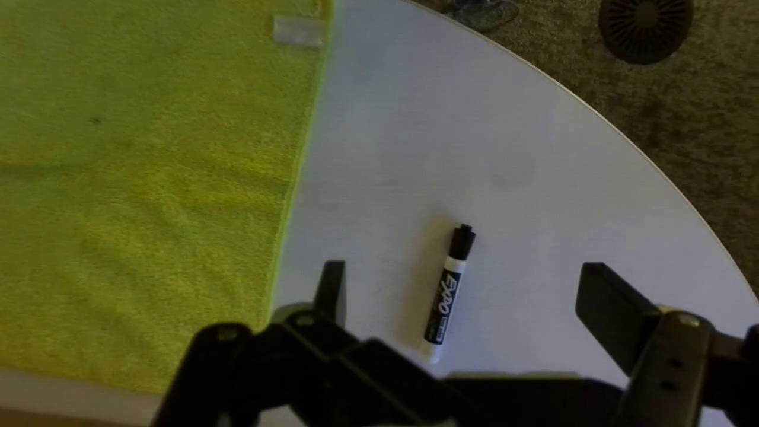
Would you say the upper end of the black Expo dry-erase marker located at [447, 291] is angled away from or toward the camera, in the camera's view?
Toward
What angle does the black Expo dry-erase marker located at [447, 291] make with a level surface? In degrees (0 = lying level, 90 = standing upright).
1°
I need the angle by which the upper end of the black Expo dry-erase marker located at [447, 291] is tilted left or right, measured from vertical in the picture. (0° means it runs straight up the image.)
Right by 16°
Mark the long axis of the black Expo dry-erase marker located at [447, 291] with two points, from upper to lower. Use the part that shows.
[466, 224] and [426, 360]
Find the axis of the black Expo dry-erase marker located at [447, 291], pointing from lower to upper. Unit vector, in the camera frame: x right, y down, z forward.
(0.24, -0.95, -0.20)
